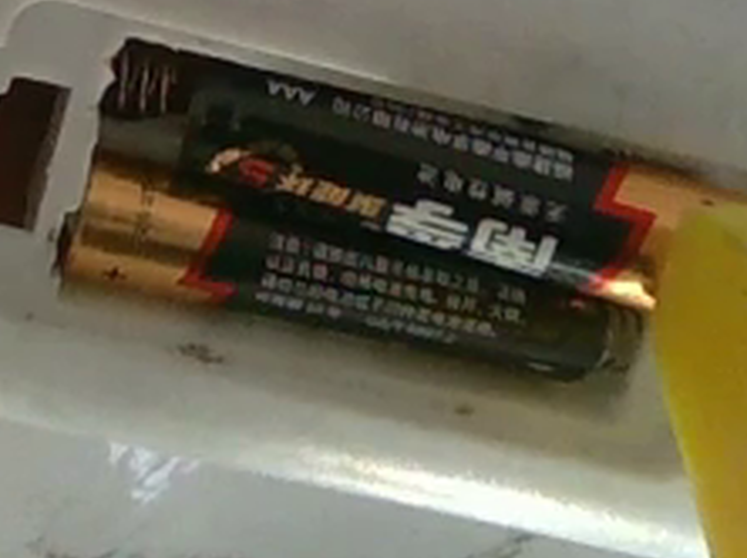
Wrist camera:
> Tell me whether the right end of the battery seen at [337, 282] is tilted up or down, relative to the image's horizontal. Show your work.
Ends: right [635, 353]; left [66, 216]
Result: down
